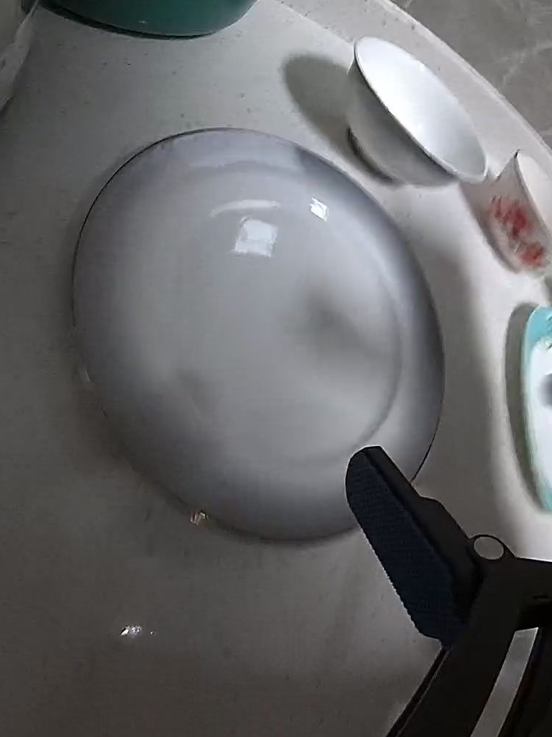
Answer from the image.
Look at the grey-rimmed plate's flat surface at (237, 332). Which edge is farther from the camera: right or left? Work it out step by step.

Normal (right, down, forward): (0.55, -0.26, -0.79)
Result: right

